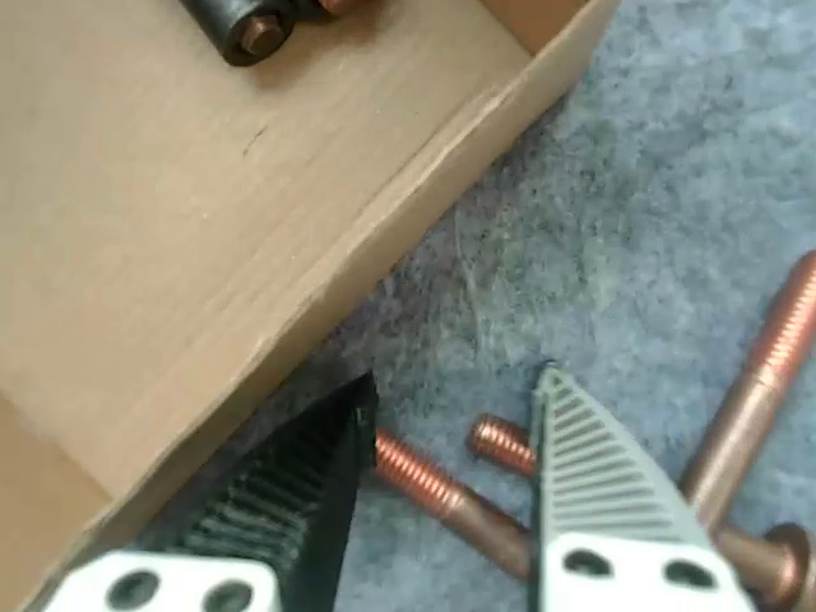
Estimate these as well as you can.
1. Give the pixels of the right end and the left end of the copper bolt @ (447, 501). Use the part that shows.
(534, 565) and (368, 443)
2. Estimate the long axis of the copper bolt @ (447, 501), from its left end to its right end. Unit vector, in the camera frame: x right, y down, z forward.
(0.82, 0.56, -0.14)
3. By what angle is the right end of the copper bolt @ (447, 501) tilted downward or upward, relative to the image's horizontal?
36° down
